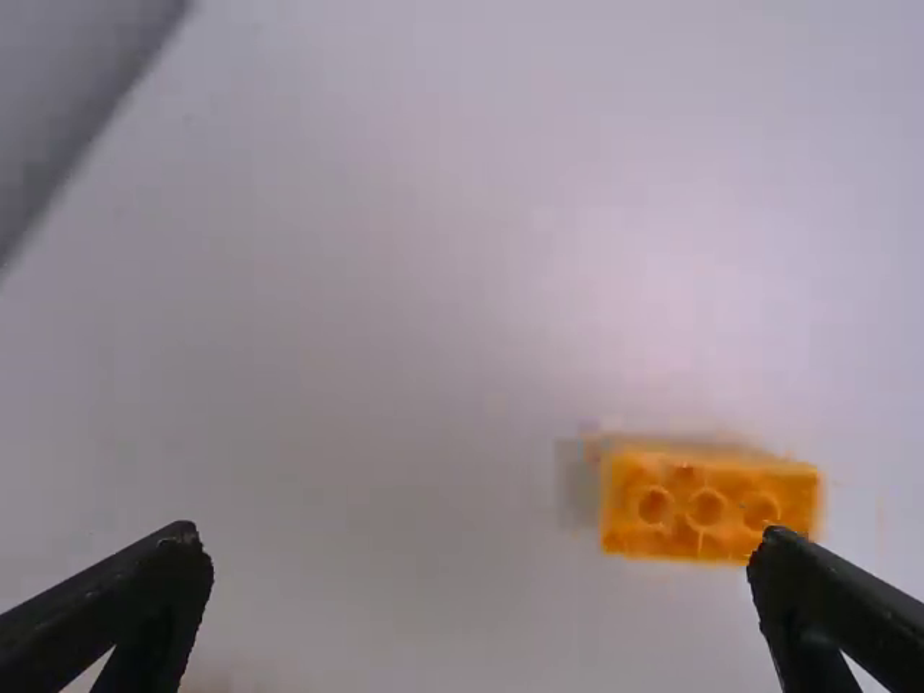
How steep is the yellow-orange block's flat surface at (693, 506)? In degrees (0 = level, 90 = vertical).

2°

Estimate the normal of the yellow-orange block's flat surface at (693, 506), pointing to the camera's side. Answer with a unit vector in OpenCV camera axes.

[-0.04, 0.05, -1.00]

